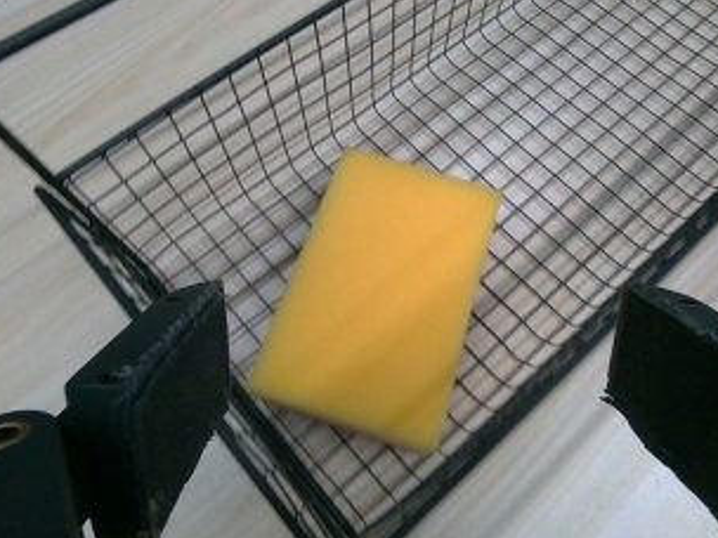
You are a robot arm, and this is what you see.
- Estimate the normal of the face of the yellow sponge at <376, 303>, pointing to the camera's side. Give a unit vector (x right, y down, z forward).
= [-0.01, -0.39, -0.92]
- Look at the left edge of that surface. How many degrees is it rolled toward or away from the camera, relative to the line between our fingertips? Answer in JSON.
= {"direction": "toward", "degrees": 1}
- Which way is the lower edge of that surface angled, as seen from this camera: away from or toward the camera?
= toward
